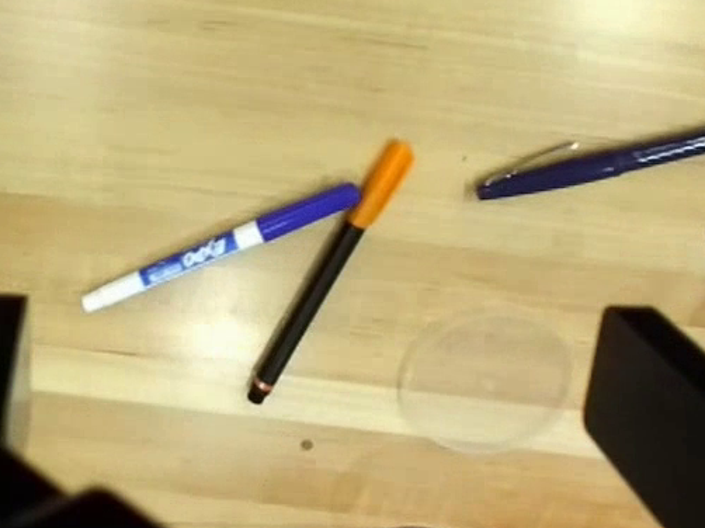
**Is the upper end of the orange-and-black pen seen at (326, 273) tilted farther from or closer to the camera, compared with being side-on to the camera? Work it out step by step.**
Ends: upper (406, 143); lower (248, 399)
Axis, lower to upper (right, down, forward): x=0.50, y=-0.81, z=-0.29
Result: closer to the camera

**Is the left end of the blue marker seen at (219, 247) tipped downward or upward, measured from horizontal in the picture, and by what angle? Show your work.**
Ends: left (82, 304); right (358, 189)
Result: 23 degrees downward

